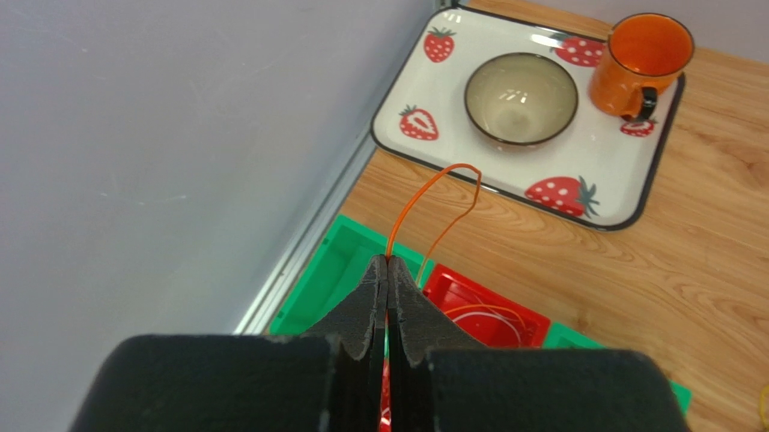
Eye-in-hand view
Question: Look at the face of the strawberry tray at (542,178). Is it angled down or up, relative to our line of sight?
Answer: up

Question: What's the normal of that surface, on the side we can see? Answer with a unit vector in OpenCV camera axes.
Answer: x=-0.17, y=-0.34, z=-0.93

